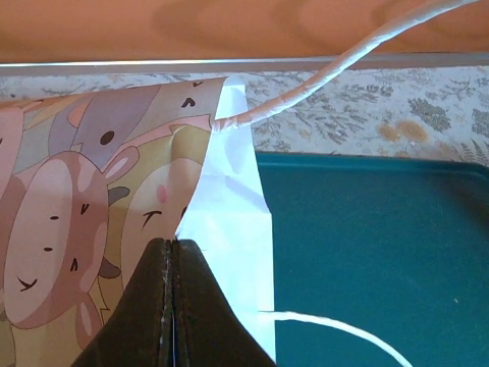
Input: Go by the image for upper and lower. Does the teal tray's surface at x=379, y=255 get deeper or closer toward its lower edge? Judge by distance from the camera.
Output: closer
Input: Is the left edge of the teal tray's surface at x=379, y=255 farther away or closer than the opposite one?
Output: closer
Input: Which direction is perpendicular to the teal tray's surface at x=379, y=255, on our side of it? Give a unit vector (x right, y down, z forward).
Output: (0.31, -0.55, -0.78)
